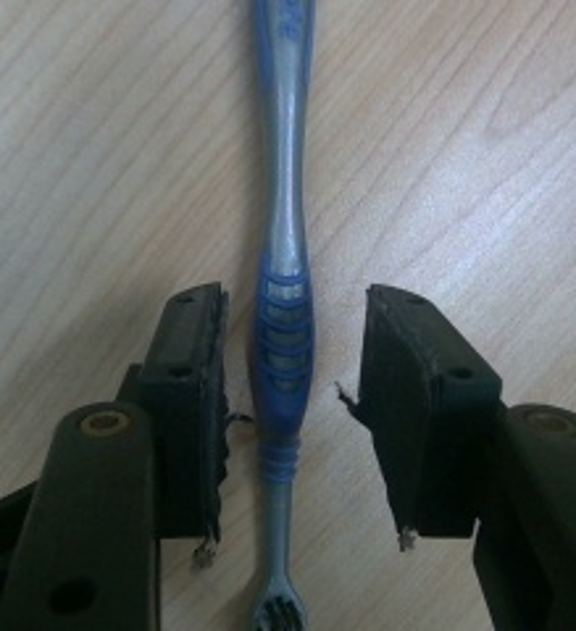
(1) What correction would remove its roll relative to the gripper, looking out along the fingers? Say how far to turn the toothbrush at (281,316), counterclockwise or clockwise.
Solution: Turn it 1 degree counterclockwise.
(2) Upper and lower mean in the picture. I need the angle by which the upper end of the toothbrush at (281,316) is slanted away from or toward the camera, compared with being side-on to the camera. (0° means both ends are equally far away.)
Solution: 6 degrees toward.
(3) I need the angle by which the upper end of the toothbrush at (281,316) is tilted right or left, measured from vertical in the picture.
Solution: 1 degree right.
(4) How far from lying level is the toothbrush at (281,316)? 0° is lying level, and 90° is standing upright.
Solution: 1 degree.
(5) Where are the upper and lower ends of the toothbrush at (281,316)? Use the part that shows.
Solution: (288,0) and (273,630)
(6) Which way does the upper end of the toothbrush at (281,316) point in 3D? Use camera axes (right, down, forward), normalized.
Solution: (0.02, -1.00, -0.08)
